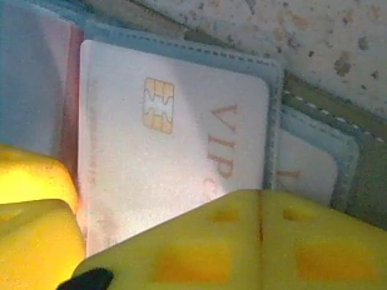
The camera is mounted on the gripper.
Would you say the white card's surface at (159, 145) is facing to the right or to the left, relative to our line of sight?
Left.
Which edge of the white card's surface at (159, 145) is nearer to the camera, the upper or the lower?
Upper.
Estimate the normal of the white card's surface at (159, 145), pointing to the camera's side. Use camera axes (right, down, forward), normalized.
x=-0.64, y=0.26, z=-0.72
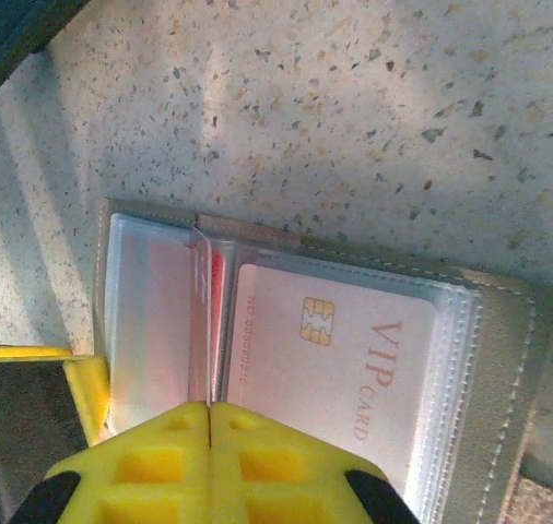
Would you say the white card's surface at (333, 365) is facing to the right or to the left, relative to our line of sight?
Left.
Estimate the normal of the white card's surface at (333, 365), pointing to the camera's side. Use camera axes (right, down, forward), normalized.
x=-0.53, y=0.03, z=-0.85
